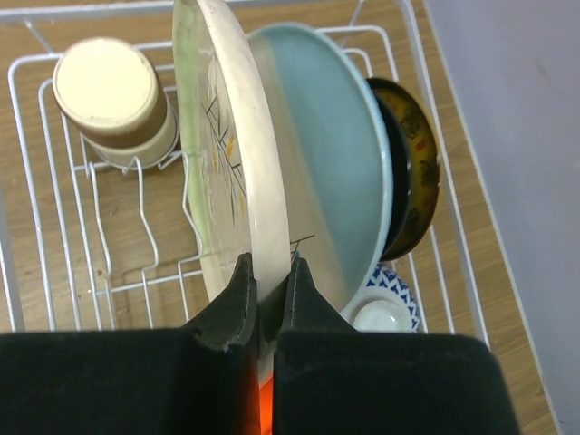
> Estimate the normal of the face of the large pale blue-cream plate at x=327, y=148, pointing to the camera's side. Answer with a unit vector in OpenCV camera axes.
x=-0.78, y=0.15, z=-0.61
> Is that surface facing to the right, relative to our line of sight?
No
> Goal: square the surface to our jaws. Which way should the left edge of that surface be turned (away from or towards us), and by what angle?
Turn it towards us by 51°
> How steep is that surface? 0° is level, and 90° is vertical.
63°
